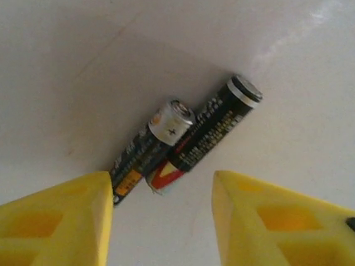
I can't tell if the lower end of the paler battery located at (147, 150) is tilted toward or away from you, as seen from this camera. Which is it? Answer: Away
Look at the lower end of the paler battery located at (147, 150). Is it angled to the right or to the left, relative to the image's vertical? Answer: Left
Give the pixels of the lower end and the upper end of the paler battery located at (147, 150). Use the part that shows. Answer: (107, 197) and (184, 105)
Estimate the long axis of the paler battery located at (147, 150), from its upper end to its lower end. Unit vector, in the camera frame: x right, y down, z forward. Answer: [-0.60, 0.69, 0.40]
